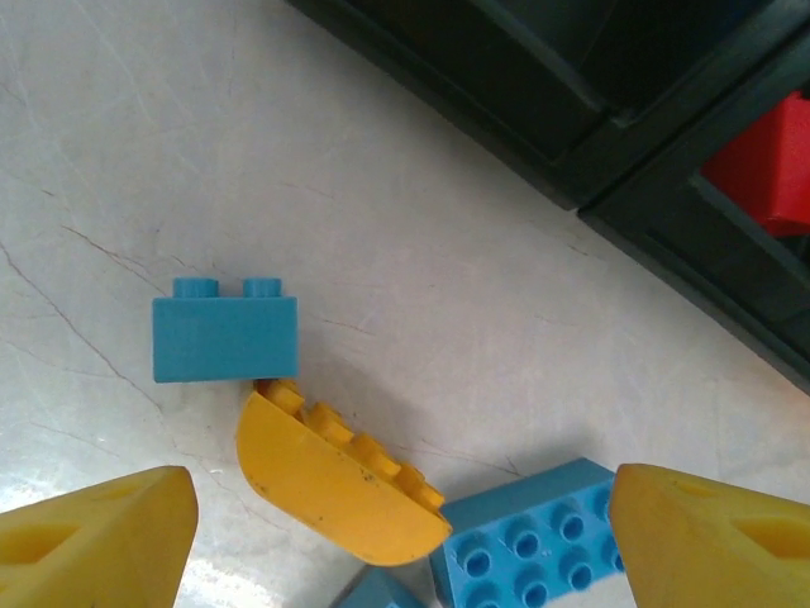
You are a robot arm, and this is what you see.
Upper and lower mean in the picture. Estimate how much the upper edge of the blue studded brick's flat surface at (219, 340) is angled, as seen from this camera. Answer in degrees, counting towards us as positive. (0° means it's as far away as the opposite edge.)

4

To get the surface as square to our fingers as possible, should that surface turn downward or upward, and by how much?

turn it downward by 25°

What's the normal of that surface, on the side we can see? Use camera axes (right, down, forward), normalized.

[0.29, 0.00, -0.96]

